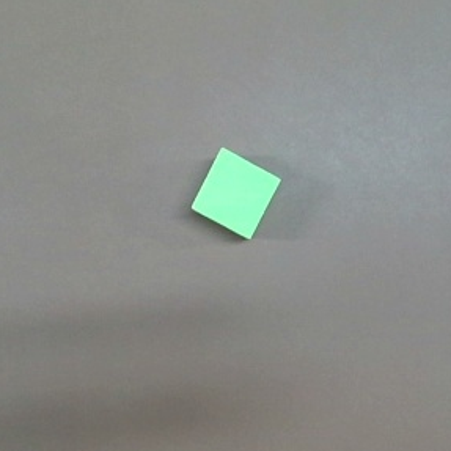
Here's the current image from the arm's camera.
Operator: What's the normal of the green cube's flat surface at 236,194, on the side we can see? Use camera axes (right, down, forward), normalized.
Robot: x=-0.08, y=0.01, z=-1.00
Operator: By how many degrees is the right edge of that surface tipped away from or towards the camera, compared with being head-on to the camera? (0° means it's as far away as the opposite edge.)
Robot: towards by 4 degrees
